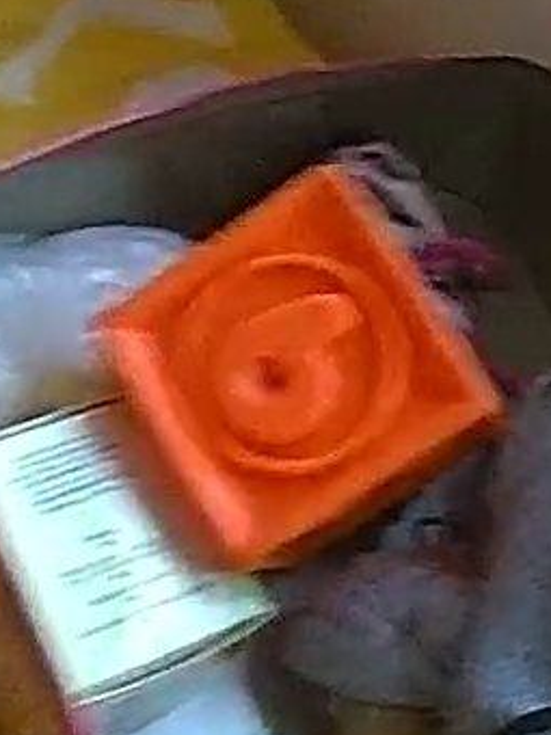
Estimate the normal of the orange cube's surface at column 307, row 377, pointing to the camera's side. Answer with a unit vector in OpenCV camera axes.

(-0.19, -0.12, -0.97)

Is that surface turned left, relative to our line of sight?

yes

